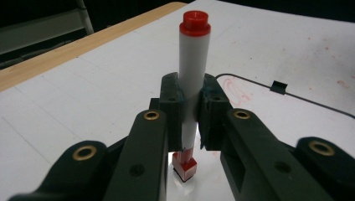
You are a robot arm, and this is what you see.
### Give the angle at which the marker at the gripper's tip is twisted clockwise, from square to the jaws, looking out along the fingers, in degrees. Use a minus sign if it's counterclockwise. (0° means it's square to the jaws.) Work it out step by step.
Ends: lower (184, 181); upper (196, 11)
Axis, upper to lower (right, down, forward): [-0.02, 0.85, 0.52]
Fingers: [0.00, -0.30, 0.95]
Result: 1

